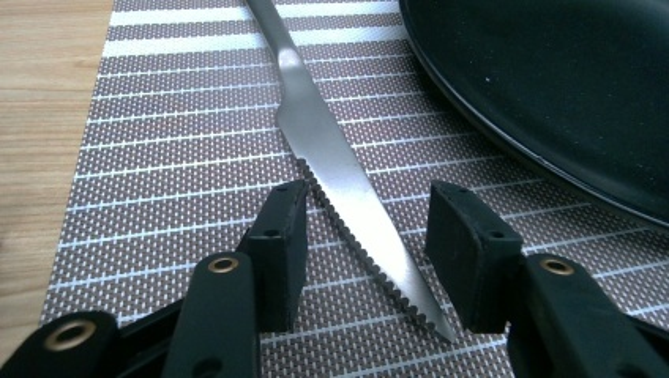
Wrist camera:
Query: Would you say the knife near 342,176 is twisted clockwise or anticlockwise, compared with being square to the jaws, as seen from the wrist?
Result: anticlockwise
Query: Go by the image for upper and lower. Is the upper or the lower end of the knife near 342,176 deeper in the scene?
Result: upper
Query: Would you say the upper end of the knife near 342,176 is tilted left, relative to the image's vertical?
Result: yes
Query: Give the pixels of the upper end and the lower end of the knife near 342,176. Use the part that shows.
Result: 249,0 and 434,349
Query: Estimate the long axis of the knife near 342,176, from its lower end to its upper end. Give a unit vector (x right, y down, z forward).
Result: x=-0.40, y=-0.80, z=0.45
